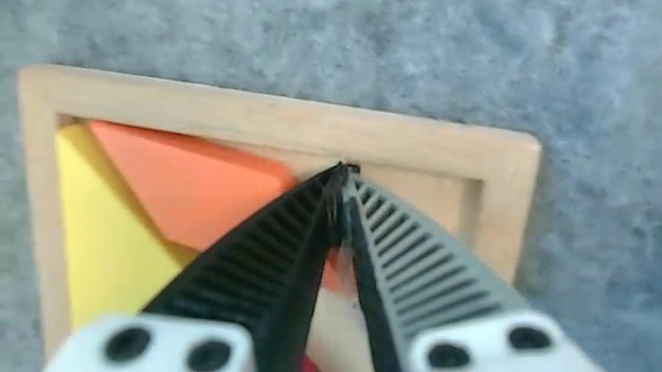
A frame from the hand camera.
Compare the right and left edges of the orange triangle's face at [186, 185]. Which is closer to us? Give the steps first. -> Normal (right, down, forward): x=-0.24, y=0.38, z=-0.90
Result: Right.
